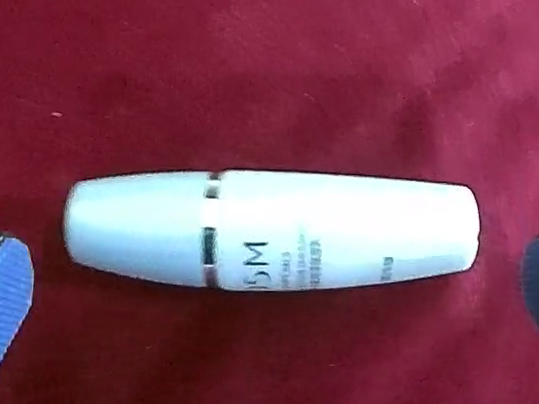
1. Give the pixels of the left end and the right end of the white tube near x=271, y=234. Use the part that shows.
x=62, y=227 and x=480, y=226
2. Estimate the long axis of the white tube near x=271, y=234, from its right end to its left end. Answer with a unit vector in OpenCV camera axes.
(-1.00, 0.00, 0.01)
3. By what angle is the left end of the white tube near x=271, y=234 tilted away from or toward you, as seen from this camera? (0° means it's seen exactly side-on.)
Away by 1 deg.
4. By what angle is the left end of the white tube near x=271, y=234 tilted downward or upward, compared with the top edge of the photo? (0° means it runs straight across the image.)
0 deg.
